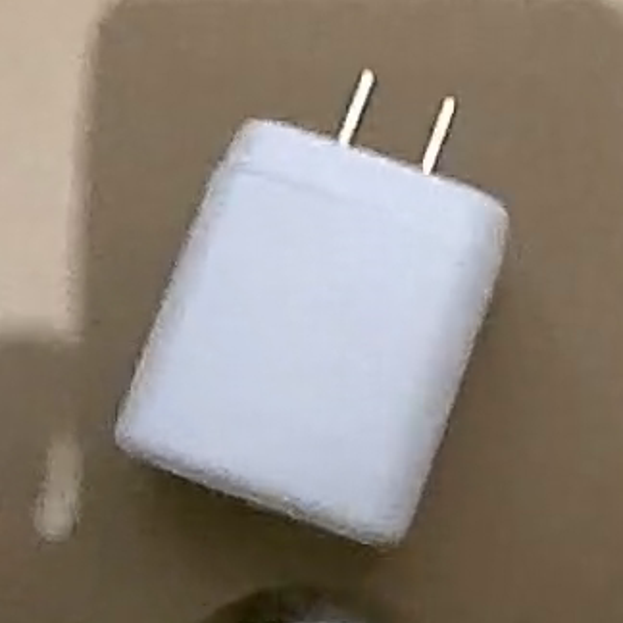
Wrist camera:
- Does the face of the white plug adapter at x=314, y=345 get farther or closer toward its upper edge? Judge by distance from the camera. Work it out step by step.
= Normal (right, down, forward): (-0.07, -0.22, -0.97)
Result: farther
